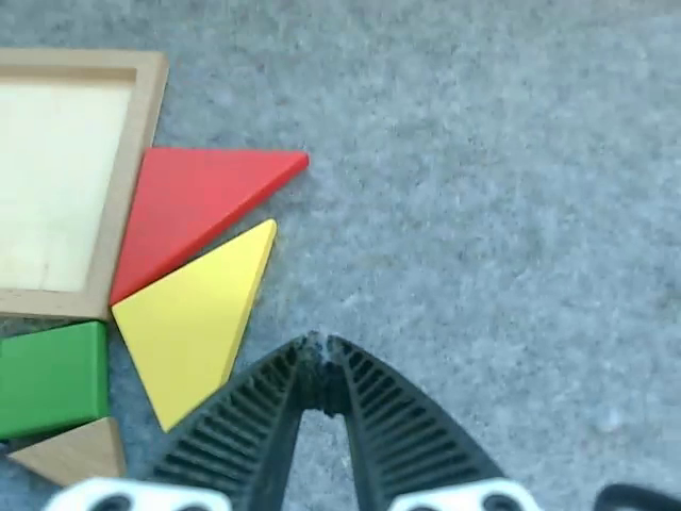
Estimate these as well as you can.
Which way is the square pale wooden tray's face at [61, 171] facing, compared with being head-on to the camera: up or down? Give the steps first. Normal (right, down, forward): x=-0.04, y=-0.34, z=-0.94
Result: Up.
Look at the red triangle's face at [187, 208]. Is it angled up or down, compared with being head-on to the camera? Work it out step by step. Normal (right, down, forward): x=-0.06, y=-0.34, z=-0.94
Result: Up.
